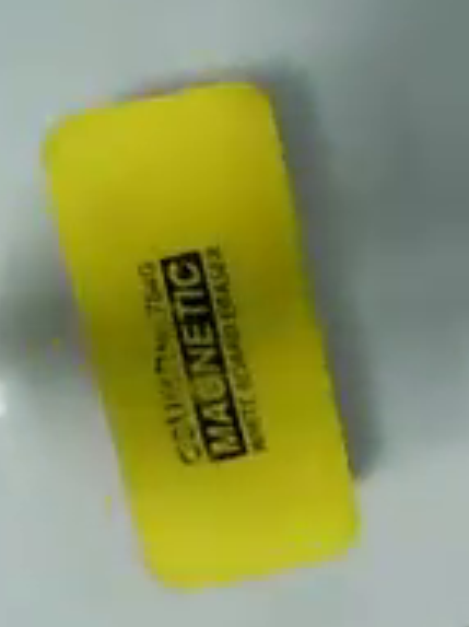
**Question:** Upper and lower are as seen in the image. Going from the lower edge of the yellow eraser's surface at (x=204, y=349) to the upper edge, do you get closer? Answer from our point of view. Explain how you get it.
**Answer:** Normal (right, down, forward): [0.10, 0.18, -0.98]
Result: Yes

